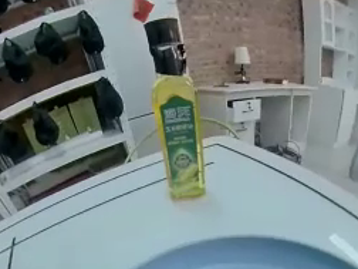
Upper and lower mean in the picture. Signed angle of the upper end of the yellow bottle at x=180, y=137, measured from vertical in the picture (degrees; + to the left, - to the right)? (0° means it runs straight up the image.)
9
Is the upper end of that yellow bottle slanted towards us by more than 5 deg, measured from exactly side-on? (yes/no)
Yes.
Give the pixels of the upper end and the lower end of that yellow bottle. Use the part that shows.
x=169, y=73 and x=188, y=198
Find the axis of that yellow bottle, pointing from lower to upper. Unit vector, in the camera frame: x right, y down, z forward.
[-0.15, -0.95, -0.26]
